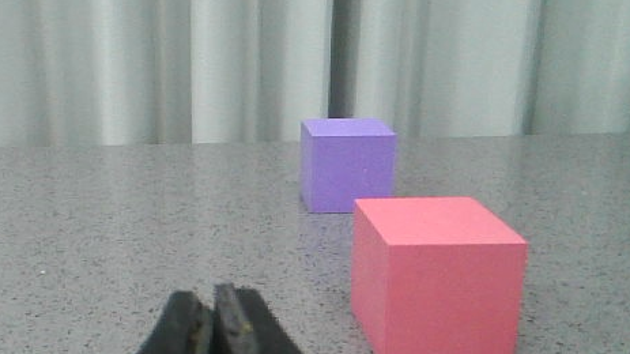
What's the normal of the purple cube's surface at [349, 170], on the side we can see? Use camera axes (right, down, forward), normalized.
x=0.17, y=0.31, z=-0.94

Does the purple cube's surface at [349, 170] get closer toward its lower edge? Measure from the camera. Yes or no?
no

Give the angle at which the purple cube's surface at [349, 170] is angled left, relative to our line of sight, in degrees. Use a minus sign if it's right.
-13

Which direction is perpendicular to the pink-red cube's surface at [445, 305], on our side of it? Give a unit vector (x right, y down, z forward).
x=0.16, y=0.31, z=-0.94

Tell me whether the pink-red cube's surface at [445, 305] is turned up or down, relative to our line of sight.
down

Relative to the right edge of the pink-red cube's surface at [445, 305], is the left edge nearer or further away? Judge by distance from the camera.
nearer

